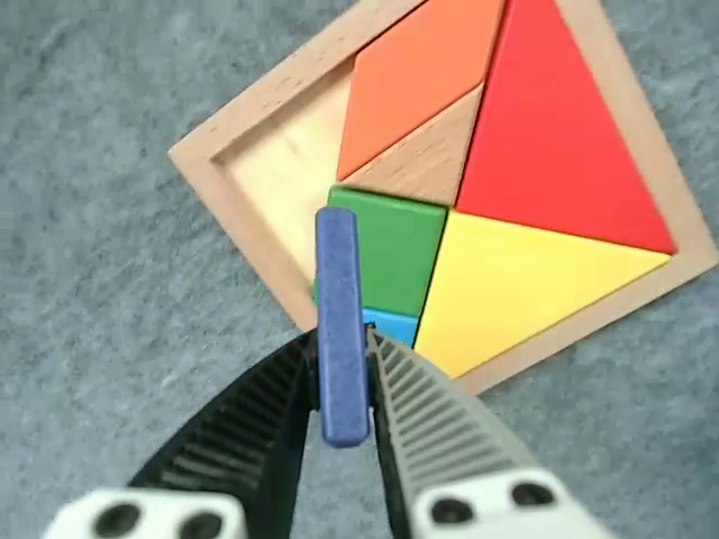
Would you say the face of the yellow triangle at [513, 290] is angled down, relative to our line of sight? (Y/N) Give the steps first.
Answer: Normal (right, down, forward): (-0.03, 0.34, -0.94)
Result: Y
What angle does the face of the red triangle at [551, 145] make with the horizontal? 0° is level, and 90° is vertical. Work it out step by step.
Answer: Normal (right, down, forward): (-0.03, 0.32, -0.95)
Up: (-0.05, 0.32, -0.95)
Result: 1°
